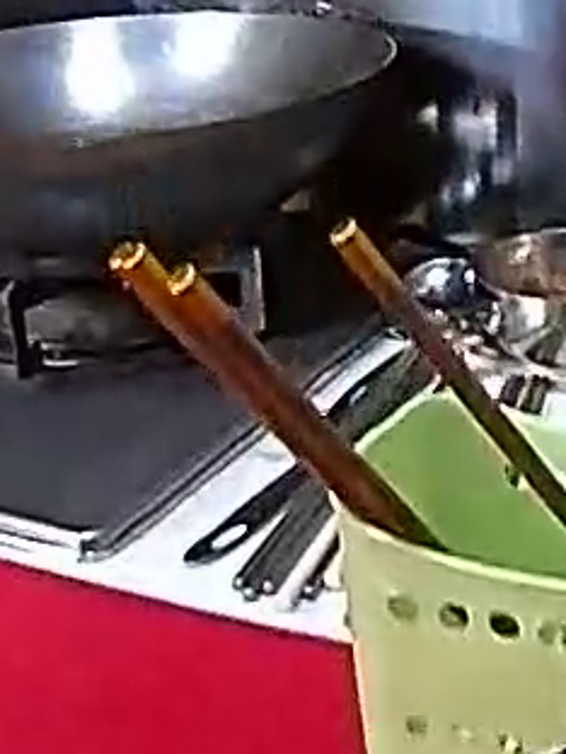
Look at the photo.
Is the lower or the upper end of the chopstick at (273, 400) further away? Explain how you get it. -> Ends: upper (122, 242); lower (429, 554)
Axis, lower to upper (right, down, forward): (-0.55, -0.57, -0.62)
Result: The lower end
